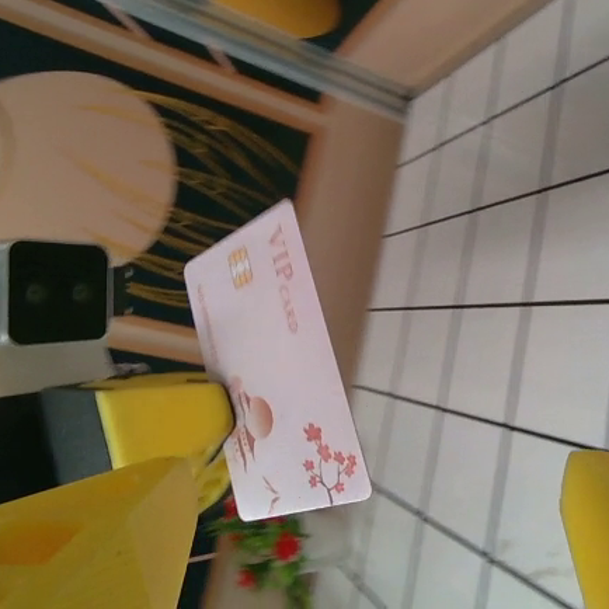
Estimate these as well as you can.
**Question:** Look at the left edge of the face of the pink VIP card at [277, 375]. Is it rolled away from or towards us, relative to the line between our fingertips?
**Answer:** away

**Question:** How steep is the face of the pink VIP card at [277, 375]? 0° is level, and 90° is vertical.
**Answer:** 32°

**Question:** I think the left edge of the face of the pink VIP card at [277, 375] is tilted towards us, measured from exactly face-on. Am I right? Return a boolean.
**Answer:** false

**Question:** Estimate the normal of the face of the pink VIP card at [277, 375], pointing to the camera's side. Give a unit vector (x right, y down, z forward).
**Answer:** x=-0.69, y=0.03, z=-0.73

